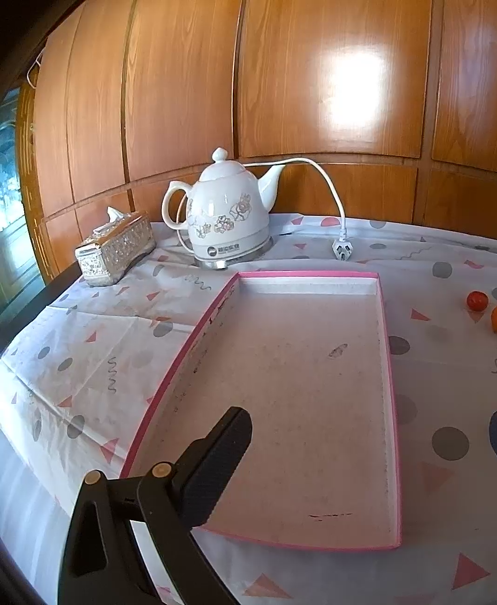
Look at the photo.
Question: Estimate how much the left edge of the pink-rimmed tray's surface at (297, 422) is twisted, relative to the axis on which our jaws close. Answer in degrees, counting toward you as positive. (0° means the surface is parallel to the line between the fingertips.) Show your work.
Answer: Normal (right, down, forward): x=-0.19, y=-0.84, z=-0.51
Line between the fingertips: x=0.92, y=-0.01, z=-0.40
Result: 2

